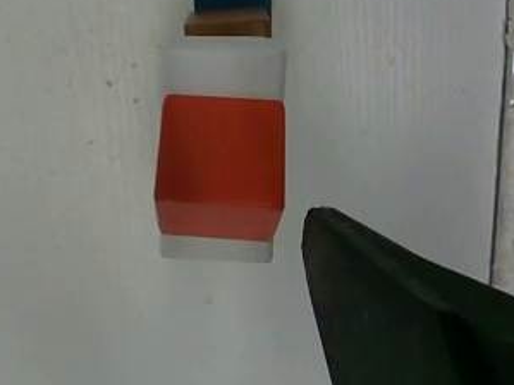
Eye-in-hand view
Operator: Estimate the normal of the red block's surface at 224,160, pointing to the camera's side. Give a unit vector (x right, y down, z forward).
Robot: x=0.07, y=-0.12, z=-0.99
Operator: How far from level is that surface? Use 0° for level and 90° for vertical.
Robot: 31°
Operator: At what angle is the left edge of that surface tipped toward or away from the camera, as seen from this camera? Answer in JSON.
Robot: {"direction": "toward", "degrees": 1}
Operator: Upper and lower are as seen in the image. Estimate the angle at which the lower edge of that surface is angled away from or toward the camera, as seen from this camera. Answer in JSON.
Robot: {"direction": "toward", "degrees": 10}
